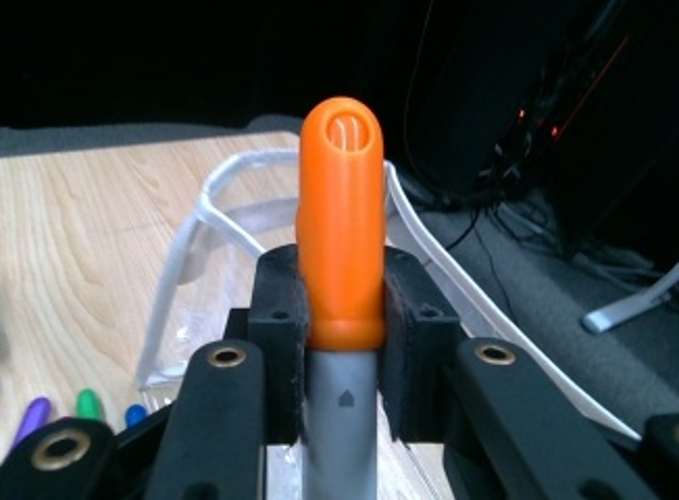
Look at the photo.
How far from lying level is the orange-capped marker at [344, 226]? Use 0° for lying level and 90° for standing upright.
43°

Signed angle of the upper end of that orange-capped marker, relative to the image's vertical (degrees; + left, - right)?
1

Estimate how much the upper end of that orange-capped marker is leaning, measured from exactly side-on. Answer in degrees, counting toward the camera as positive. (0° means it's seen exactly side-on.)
-4

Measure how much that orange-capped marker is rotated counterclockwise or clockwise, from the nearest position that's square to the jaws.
Counterclockwise by 2°

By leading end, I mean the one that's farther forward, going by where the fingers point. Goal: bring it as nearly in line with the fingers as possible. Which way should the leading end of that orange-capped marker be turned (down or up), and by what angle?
Turn it down by 72°

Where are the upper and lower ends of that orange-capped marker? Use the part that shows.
[341, 98] and [347, 350]

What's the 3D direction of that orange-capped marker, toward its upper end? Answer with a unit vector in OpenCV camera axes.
x=-0.02, y=-1.00, z=0.01

